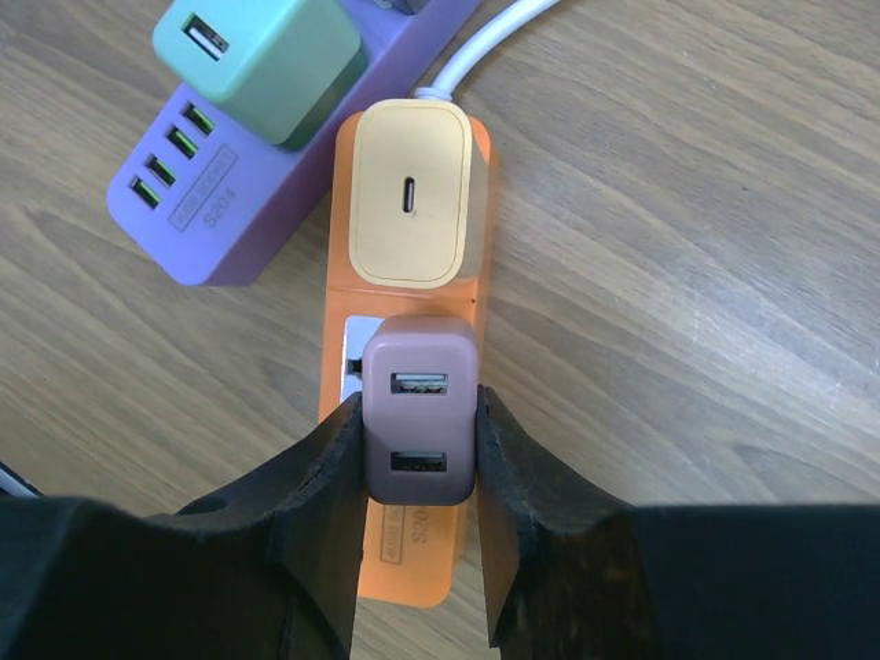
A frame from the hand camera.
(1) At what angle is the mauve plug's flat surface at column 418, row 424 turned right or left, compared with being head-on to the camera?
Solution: Left by 3 deg.
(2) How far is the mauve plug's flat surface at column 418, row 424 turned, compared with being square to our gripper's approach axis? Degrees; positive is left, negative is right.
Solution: 1
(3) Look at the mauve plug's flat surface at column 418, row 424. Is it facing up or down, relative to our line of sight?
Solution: Down.
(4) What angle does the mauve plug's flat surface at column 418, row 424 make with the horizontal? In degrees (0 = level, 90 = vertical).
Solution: 10 deg.
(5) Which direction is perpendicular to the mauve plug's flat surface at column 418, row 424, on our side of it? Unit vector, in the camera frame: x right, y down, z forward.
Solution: [-0.02, 0.13, -0.99]
